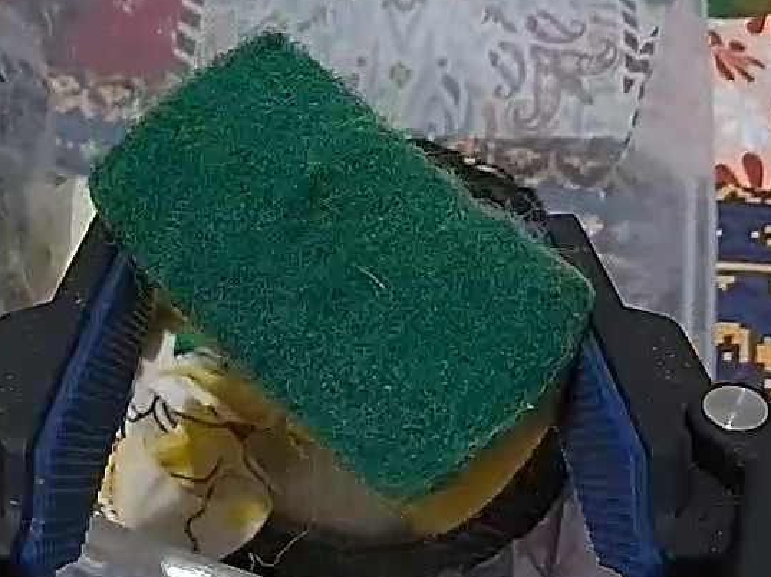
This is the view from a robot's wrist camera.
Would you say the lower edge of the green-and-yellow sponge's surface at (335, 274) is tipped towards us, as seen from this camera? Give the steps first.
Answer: Normal (right, down, forward): (-0.07, -0.38, -0.92)
Result: yes
